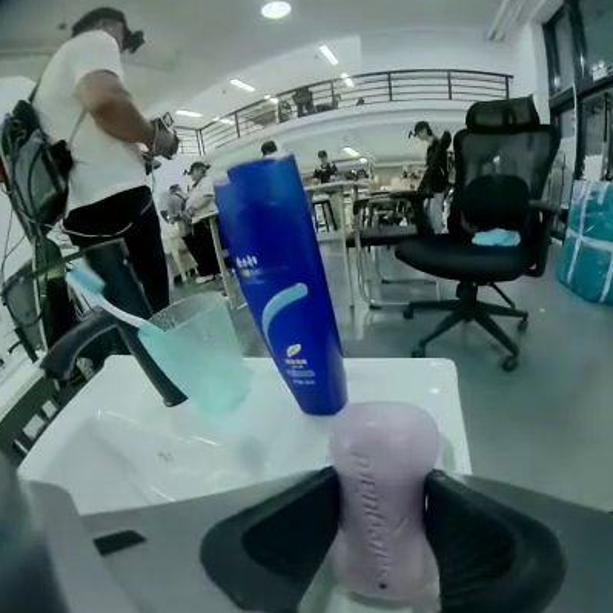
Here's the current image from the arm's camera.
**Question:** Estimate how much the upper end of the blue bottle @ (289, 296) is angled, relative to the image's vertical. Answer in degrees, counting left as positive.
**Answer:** 18

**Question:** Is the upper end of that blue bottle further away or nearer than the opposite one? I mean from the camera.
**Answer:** nearer

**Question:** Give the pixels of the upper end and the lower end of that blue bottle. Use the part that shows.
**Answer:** (252, 161) and (333, 414)

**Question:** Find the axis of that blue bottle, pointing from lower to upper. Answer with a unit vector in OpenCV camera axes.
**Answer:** (-0.28, -0.90, -0.32)

